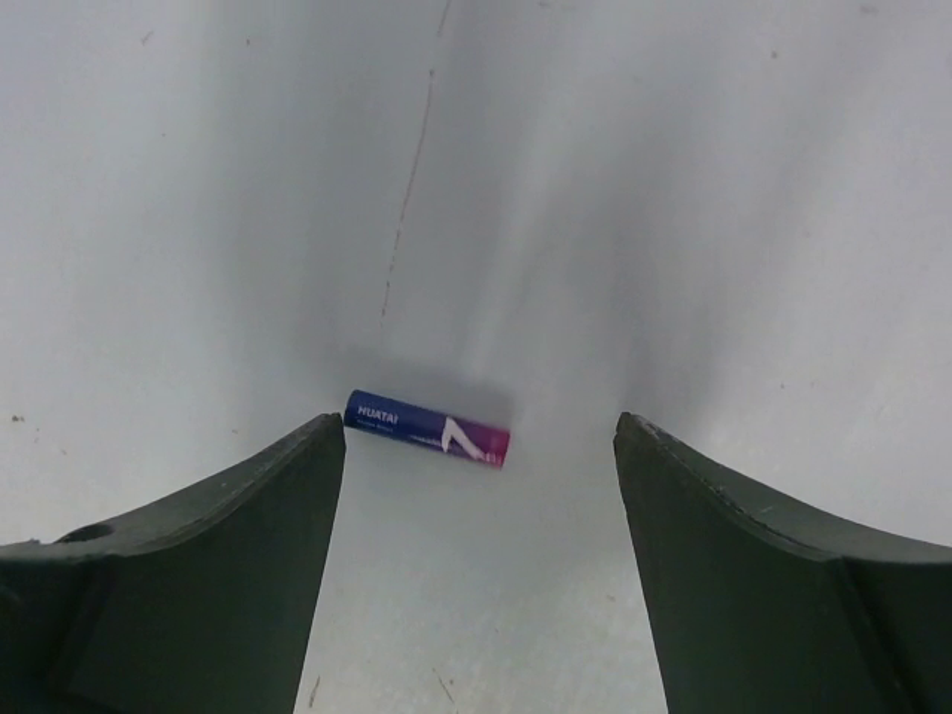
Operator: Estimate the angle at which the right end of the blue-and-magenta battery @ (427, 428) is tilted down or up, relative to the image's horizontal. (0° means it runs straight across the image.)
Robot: 17° down
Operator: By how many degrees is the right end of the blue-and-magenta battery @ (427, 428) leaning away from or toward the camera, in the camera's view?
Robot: 9° toward the camera
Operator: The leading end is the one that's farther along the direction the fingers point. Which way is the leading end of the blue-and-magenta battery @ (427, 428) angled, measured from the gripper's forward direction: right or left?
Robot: left
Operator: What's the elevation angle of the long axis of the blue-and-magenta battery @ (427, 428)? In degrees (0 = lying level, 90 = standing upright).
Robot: 3°
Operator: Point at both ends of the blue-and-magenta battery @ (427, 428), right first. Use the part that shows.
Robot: (506, 452) and (346, 404)
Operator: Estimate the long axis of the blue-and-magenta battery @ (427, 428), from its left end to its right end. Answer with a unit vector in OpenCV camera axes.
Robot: (0.96, 0.27, -0.11)
